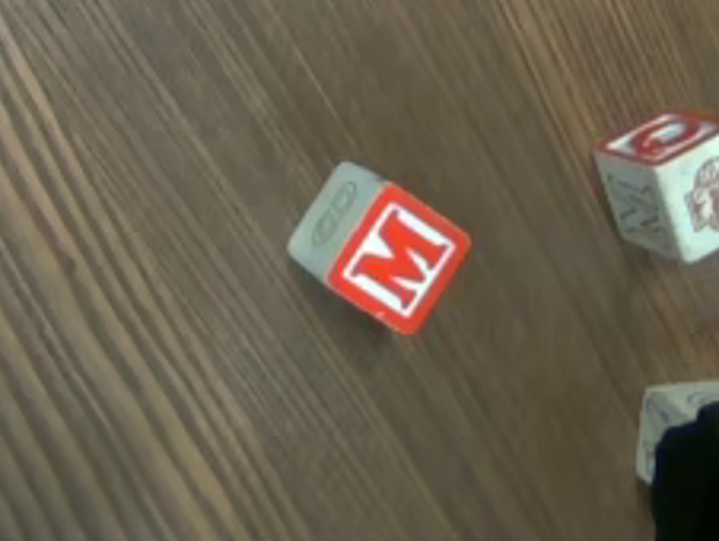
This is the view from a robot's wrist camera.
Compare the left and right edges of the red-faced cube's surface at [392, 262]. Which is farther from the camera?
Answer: Right.
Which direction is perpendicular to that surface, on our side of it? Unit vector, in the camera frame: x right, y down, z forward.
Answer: x=0.36, y=0.27, z=-0.89
